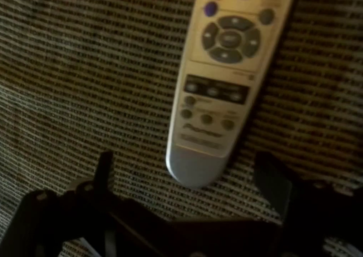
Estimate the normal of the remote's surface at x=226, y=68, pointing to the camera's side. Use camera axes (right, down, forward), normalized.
[-0.18, 0.22, -0.96]
